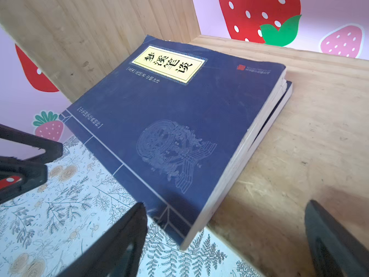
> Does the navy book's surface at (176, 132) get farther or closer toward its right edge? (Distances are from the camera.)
Closer.
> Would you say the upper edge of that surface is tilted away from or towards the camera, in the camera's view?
Away from the camera.
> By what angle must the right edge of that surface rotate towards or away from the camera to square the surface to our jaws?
Turn it 13° away from the camera.
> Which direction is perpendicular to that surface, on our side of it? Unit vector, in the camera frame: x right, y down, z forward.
(-0.38, -0.53, -0.75)
